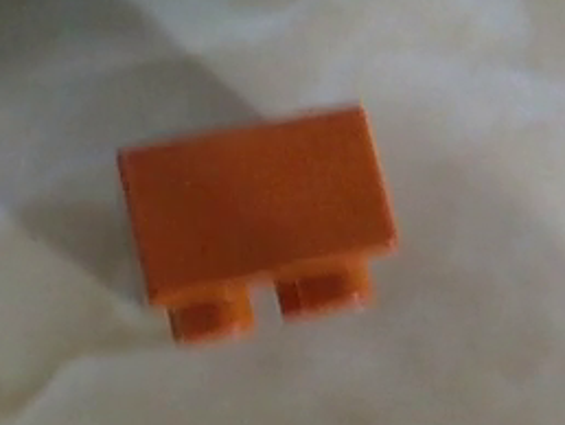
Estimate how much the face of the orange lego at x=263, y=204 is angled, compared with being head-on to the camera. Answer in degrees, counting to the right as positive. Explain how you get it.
Normal (right, down, forward): x=0.16, y=-0.17, z=-0.97
Result: 8
